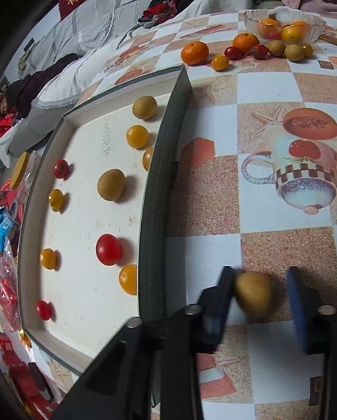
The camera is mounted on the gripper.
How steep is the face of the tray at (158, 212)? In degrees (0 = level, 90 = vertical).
88 deg
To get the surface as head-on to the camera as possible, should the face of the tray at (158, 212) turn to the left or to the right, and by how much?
Turn it 63 deg to the left
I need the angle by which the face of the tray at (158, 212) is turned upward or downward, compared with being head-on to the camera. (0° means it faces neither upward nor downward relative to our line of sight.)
7 deg upward
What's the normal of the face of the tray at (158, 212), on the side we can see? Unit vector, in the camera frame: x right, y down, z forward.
(0.91, -0.05, -0.40)
